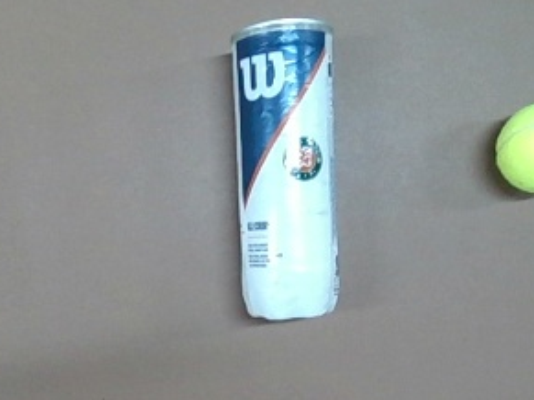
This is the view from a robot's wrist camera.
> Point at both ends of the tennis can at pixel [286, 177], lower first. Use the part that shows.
[295, 320] and [275, 20]
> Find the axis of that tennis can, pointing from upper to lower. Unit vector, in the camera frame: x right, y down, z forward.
x=0.08, y=1.00, z=-0.03
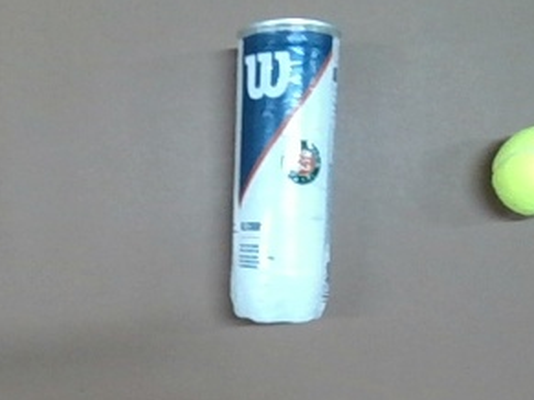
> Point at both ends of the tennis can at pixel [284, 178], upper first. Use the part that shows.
[295, 19] and [274, 322]
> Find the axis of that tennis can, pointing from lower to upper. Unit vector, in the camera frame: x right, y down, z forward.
x=0.06, y=-1.00, z=0.03
